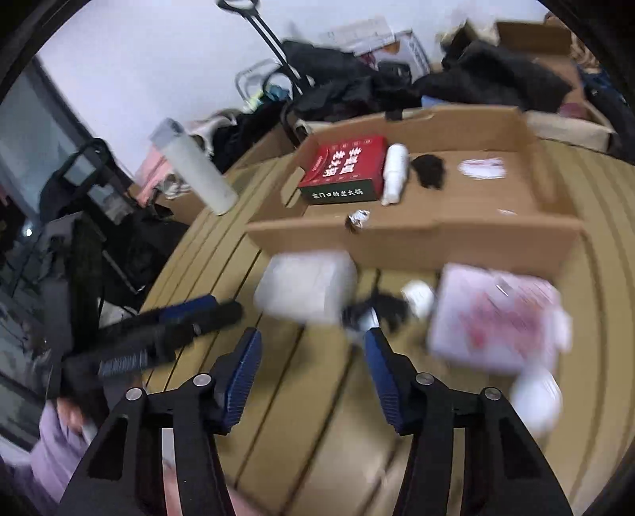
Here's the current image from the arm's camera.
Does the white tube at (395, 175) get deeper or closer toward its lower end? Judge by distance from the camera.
Closer.
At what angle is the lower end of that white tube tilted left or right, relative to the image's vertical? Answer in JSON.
{"direction": "left", "degrees": 8}
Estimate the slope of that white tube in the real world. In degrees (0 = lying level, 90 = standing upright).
11°.
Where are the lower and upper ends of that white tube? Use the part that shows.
(390, 207) and (399, 143)
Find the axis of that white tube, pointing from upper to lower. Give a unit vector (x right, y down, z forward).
(-0.27, 0.91, -0.31)
